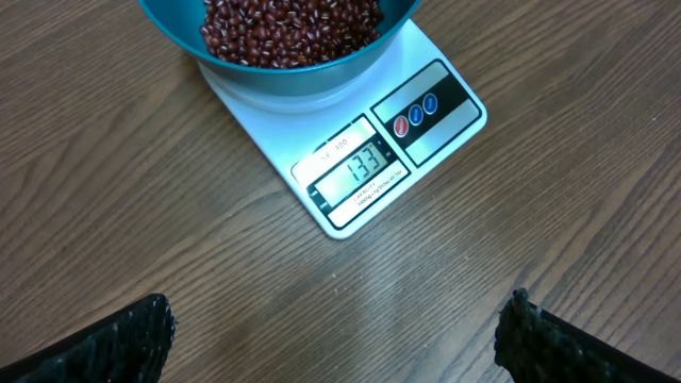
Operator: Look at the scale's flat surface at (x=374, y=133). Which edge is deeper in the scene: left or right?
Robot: The right edge.
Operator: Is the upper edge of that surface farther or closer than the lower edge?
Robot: Farther.
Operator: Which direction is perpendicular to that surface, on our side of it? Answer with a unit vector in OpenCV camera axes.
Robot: (0.08, -0.11, -0.99)
